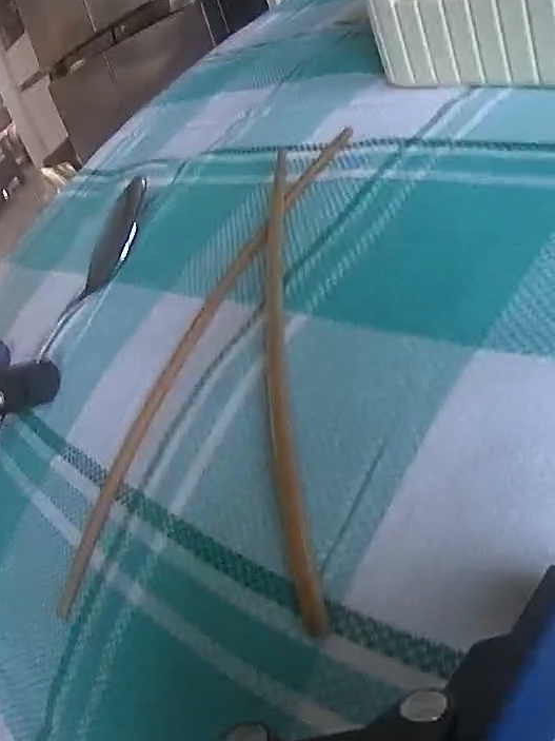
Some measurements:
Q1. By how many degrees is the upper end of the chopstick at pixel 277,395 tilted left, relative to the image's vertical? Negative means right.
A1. 4

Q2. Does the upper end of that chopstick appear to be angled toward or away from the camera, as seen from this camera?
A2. away

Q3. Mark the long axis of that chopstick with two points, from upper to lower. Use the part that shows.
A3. 281,150 and 316,638

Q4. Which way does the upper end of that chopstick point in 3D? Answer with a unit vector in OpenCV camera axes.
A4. [-0.05, -0.68, 0.73]

